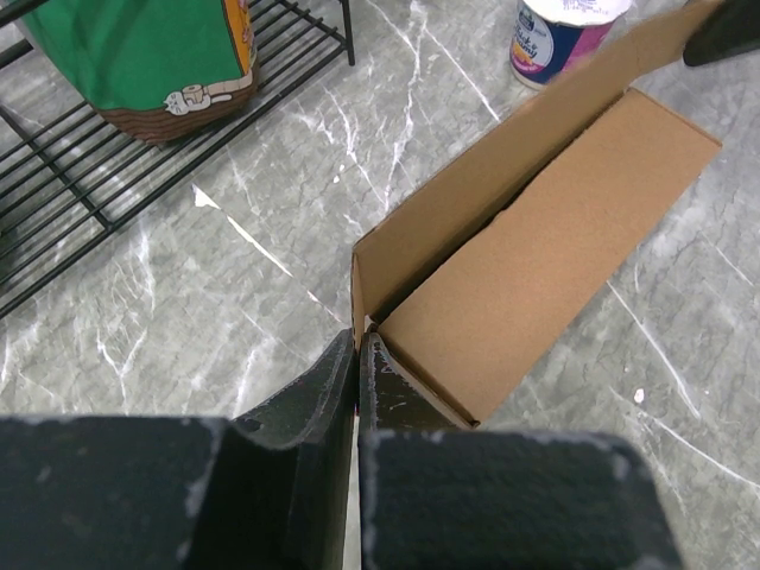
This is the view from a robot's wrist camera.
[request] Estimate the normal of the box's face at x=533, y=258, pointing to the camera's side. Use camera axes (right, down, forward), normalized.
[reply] x=0.08, y=-0.37, z=-0.92
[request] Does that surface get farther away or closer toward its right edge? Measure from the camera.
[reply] farther away
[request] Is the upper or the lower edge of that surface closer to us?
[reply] lower
